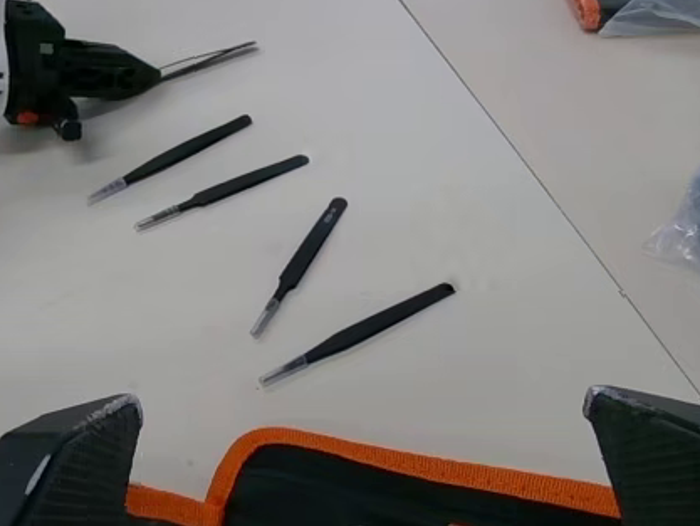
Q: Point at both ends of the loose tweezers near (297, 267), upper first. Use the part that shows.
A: (342, 197) and (253, 336)
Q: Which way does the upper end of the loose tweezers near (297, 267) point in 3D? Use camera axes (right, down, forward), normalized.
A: [0.38, -0.66, 0.65]
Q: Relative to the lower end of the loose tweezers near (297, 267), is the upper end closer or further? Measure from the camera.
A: further
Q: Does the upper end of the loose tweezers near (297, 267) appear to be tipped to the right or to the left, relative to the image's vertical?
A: right
